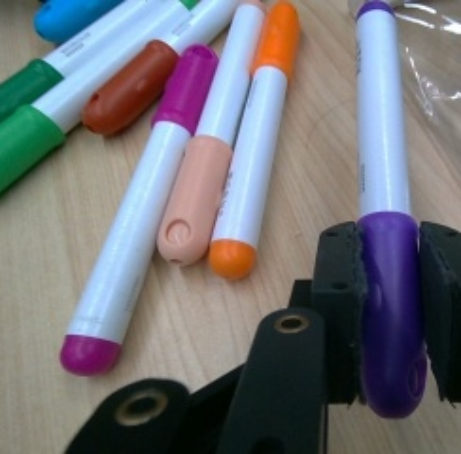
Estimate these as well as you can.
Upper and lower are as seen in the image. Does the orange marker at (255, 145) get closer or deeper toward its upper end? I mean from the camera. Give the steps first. Ends: upper (289, 3); lower (225, 277)
Axis, lower to upper (right, down, forward): [0.20, -0.88, 0.42]
Result: Deeper.
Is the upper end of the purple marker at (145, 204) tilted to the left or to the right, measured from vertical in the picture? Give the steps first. Ends: upper (203, 45); lower (84, 375)
Result: To the right.
